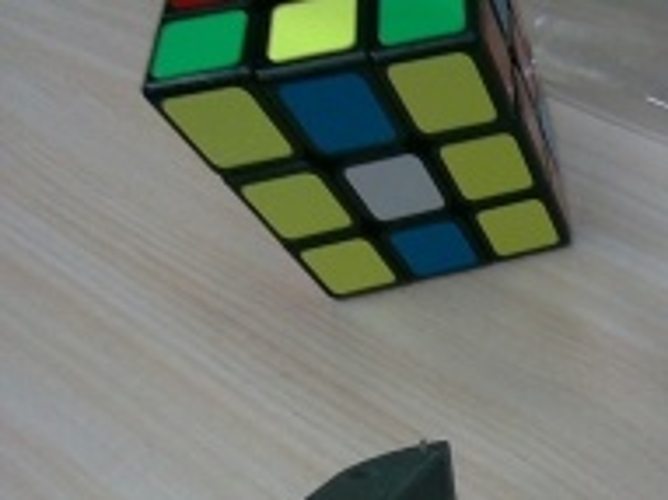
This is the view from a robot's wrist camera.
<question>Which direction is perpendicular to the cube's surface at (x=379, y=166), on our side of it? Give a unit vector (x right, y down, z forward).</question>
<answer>x=-0.07, y=0.72, z=-0.69</answer>
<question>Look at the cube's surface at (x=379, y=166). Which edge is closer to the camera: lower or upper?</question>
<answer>the upper edge</answer>
